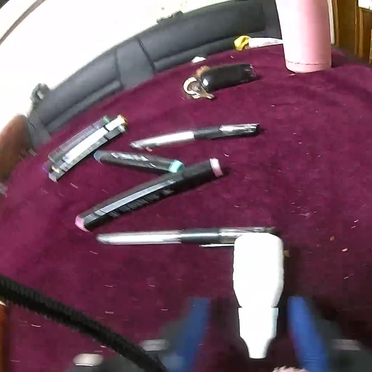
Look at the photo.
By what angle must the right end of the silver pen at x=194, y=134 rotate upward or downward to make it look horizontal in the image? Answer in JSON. {"turn": "down", "degrees": 8}
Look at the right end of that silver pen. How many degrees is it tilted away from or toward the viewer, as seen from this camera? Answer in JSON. {"direction": "toward", "degrees": 28}
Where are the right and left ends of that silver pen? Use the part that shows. x=259, y=129 and x=130, y=147
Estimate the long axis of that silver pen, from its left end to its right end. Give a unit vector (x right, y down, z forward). (0.88, -0.04, -0.47)
